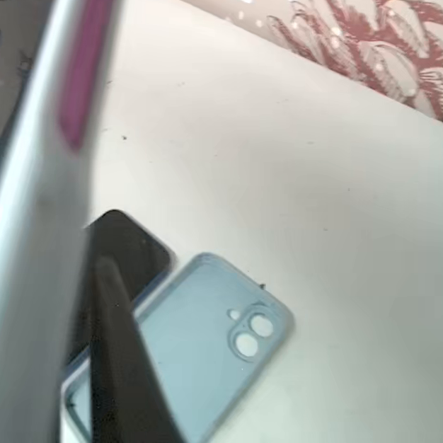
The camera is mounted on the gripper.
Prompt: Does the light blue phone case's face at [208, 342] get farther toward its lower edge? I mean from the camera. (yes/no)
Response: no

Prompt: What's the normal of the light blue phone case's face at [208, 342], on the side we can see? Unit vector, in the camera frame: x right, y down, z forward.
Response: x=0.06, y=-0.66, z=-0.75

